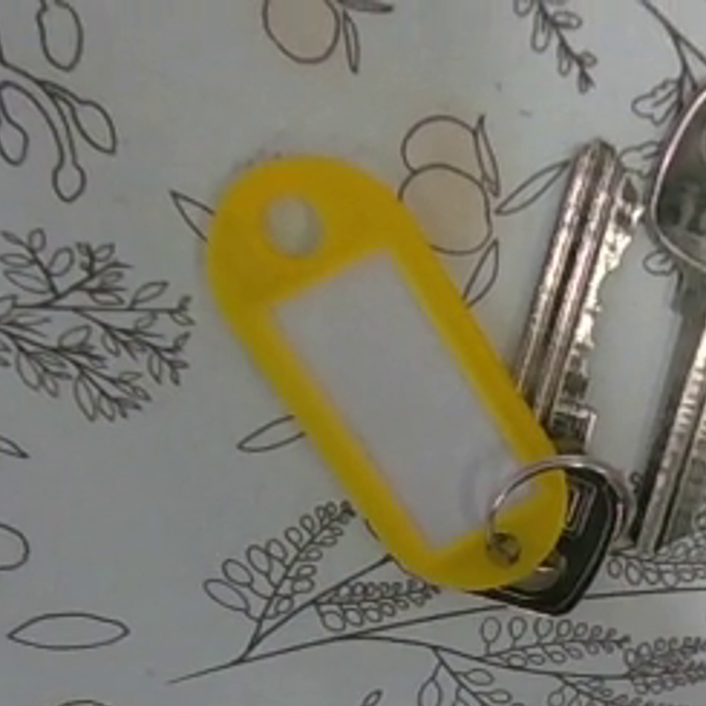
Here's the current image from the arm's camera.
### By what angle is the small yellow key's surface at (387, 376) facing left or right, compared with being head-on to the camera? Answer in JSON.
{"direction": "left", "degrees": 8}

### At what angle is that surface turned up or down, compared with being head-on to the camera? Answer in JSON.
{"direction": "down", "degrees": 6}

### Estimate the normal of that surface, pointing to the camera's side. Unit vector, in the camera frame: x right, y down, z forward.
[-0.16, 0.08, -0.98]

